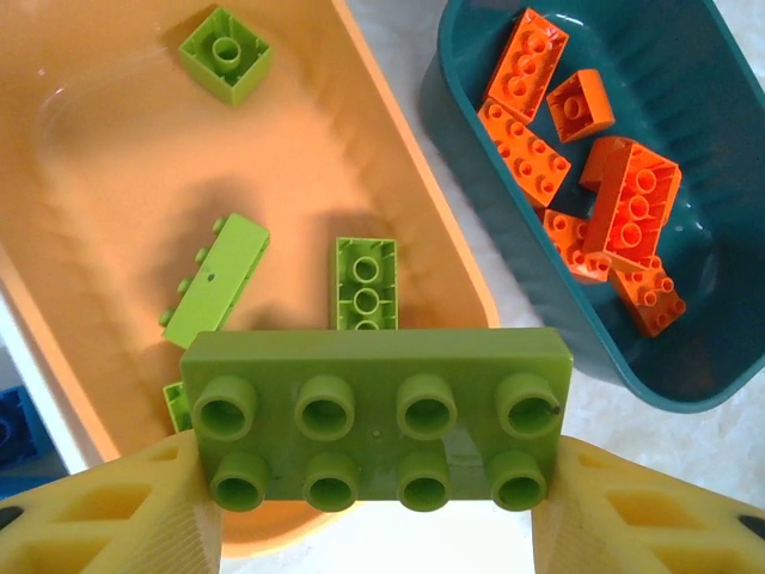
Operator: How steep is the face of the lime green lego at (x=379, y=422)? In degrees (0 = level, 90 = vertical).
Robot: 27 deg.
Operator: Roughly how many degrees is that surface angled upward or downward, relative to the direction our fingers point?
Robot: 5 deg up.
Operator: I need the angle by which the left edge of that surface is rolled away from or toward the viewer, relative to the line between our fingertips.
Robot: 0 deg.
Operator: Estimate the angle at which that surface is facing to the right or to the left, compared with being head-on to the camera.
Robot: 0 deg.
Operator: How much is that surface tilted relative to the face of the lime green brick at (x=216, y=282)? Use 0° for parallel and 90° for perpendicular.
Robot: 27 deg.
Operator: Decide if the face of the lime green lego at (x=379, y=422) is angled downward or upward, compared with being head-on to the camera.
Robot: Down.
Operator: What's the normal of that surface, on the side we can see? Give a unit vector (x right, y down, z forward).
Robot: [0.00, 0.35, -0.94]
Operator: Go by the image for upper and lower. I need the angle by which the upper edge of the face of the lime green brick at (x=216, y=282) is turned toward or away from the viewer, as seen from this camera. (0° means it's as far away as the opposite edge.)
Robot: 3 deg away.
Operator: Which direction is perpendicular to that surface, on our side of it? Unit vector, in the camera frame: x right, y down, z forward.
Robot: [0.24, -0.05, -0.97]
